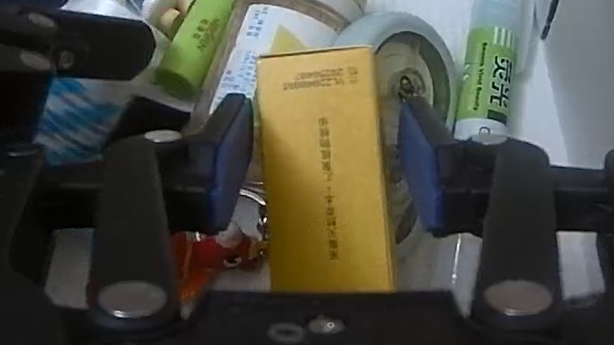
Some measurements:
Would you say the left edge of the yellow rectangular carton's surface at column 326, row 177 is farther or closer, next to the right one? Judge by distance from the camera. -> Farther
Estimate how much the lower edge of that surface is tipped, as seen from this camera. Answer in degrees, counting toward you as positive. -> 3
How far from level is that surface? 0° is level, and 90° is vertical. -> 13 deg
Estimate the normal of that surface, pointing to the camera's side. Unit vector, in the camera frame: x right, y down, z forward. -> x=-0.20, y=-0.06, z=-0.98
